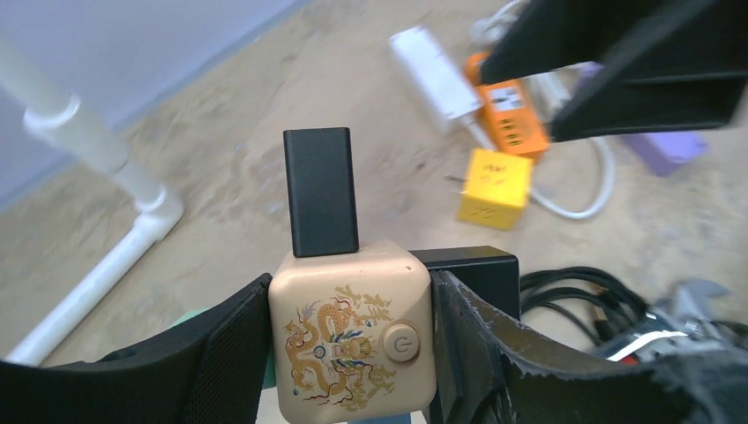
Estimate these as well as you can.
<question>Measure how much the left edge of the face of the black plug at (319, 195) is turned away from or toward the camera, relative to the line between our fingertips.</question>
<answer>Toward by 7 degrees</answer>
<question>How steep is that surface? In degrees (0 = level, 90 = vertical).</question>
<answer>29 degrees</answer>
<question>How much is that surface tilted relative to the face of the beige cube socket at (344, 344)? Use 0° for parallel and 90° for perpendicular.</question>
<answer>1 degree</answer>
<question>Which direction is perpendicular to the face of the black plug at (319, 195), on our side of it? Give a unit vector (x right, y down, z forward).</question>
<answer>x=0.11, y=0.02, z=-0.99</answer>
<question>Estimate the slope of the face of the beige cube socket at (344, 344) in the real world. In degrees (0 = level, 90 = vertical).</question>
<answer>29 degrees</answer>
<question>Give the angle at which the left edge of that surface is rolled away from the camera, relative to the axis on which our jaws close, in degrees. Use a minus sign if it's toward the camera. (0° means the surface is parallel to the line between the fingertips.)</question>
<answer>-5</answer>
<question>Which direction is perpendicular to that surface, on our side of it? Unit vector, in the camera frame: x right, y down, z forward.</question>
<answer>x=0.09, y=0.02, z=-1.00</answer>
